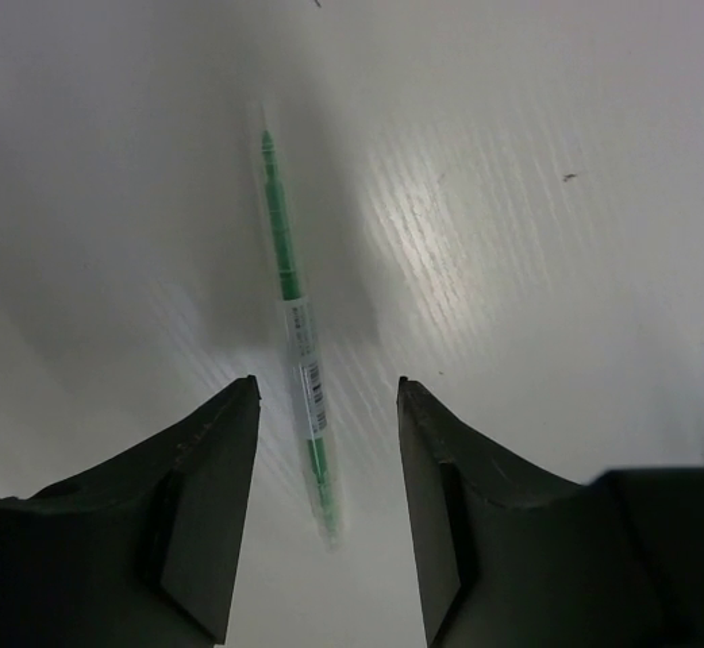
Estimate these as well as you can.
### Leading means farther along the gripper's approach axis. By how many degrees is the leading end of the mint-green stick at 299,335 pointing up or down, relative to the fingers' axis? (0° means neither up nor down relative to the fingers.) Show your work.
Ends: upper 265,130; lower 335,541
Axis, lower to upper (right, down, forward): [-0.11, -0.91, -0.41]
Fingers: [-0.01, -0.76, 0.65]
Result: 64 deg up.

